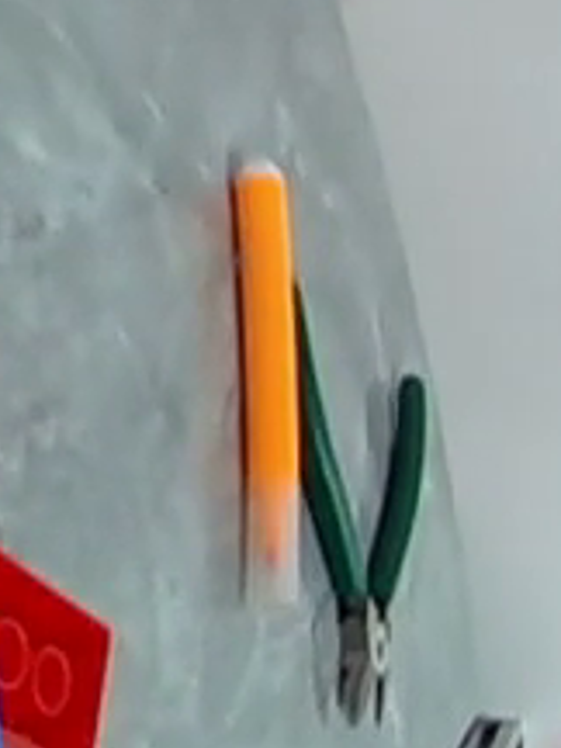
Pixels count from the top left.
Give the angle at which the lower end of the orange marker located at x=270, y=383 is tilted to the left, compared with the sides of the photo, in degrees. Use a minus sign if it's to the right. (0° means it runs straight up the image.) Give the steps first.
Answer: Ends: lower x=272, y=601; upper x=259, y=164
Result: -2
